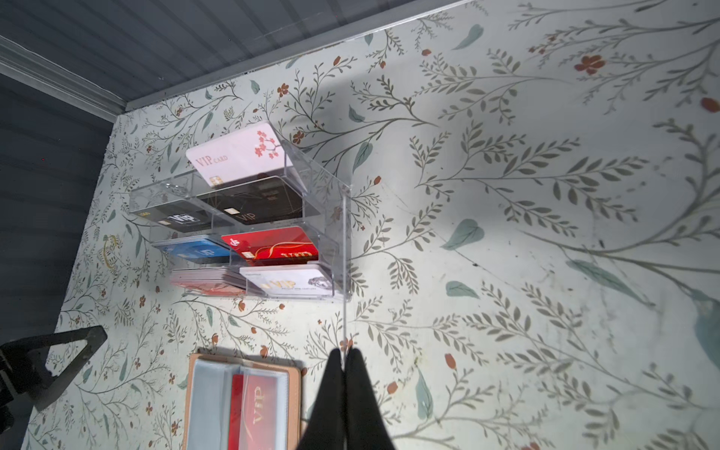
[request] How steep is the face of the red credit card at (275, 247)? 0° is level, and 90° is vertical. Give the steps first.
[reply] Normal (right, down, forward): (-0.18, 0.73, -0.66)
Up: (-0.41, -0.19, -0.89)
Result: 58 deg
